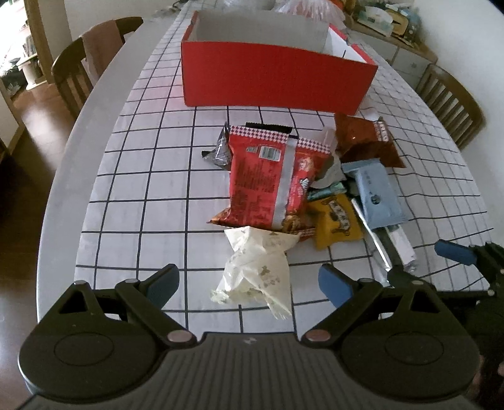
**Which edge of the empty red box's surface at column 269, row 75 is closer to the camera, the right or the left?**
Left

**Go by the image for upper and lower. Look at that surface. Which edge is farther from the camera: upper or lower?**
Lower

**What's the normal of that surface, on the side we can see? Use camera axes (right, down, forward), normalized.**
(0.07, 0.90, -0.43)

